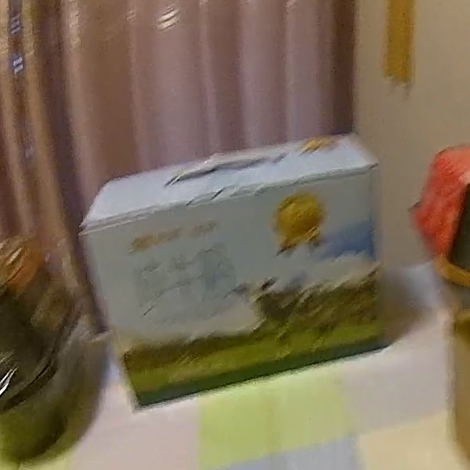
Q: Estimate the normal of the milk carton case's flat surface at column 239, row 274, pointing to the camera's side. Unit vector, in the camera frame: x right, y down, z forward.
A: [0.04, 0.37, -0.93]
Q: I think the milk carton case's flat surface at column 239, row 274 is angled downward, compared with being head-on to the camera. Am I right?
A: Yes.
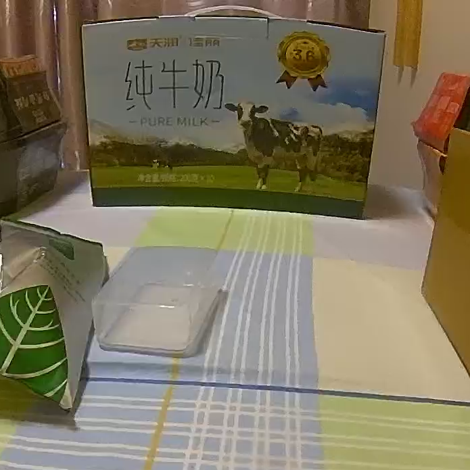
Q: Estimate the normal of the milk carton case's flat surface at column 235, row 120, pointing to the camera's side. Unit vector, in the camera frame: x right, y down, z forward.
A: [-0.05, 0.35, -0.94]
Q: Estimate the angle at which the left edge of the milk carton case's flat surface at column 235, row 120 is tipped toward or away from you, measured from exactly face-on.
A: 3° away from me.
